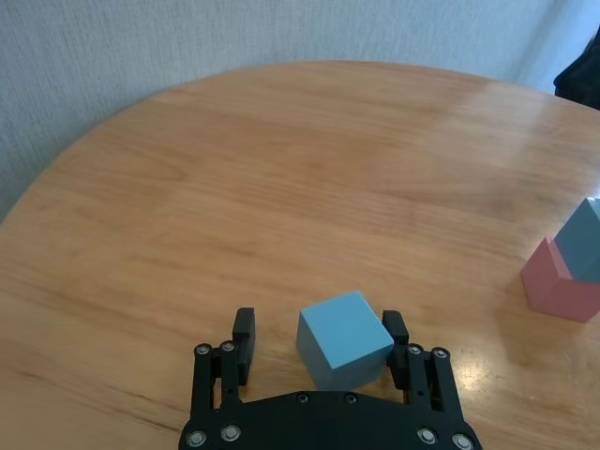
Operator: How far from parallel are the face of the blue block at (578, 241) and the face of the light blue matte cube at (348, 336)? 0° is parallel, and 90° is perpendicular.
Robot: 89°
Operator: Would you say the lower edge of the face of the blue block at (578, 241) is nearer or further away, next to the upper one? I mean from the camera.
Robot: nearer
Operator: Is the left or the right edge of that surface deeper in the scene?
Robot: left
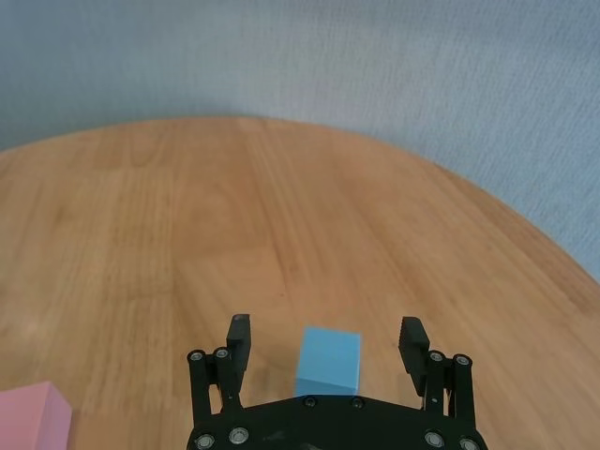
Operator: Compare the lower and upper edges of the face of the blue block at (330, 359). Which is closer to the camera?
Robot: lower
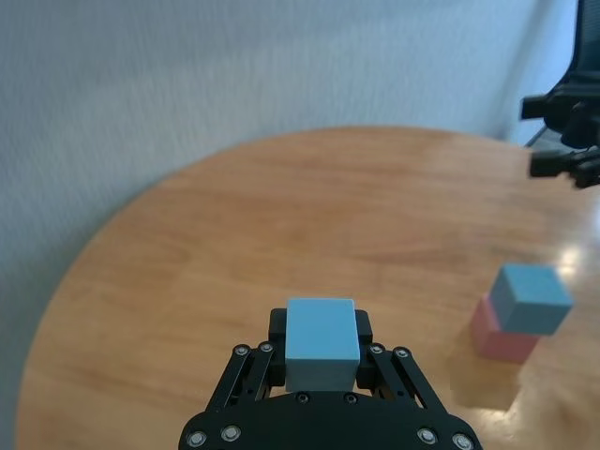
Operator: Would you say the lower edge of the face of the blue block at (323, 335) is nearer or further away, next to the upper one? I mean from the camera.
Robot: nearer
